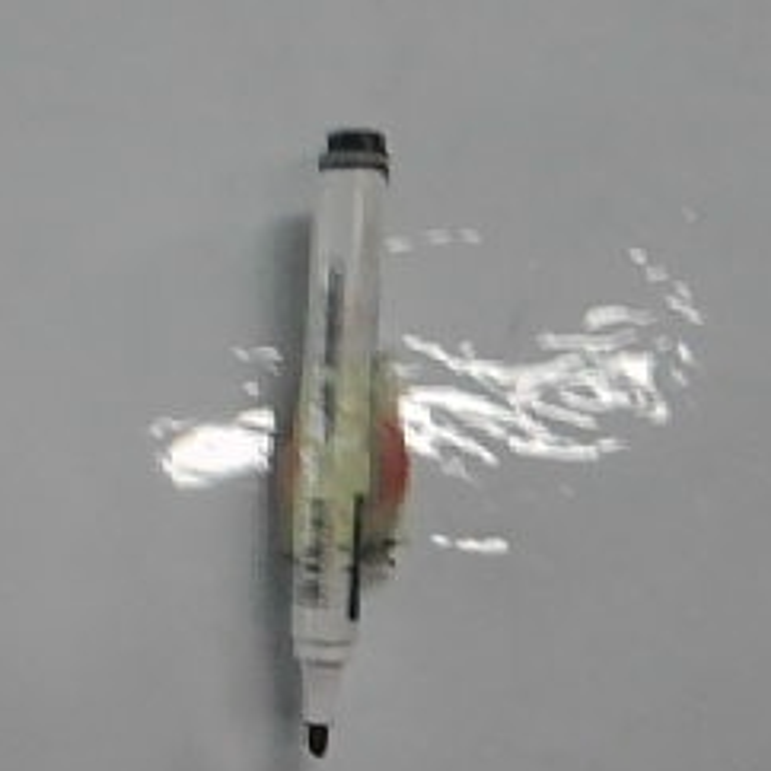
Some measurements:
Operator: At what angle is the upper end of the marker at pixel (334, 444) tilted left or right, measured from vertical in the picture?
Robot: Right by 4°
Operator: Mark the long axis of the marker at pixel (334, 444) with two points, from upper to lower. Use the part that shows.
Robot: (354, 131) and (315, 753)
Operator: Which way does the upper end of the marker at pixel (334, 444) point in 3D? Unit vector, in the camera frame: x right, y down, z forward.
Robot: x=0.06, y=-1.00, z=0.02
